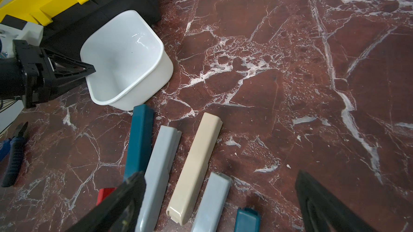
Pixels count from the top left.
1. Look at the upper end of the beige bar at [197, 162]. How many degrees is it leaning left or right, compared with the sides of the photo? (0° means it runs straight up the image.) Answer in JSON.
{"direction": "right", "degrees": 20}
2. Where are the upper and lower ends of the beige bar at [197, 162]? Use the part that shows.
[214, 115] and [175, 223]
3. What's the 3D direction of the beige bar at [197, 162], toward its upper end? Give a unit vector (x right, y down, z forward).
[0.37, -0.92, 0.11]
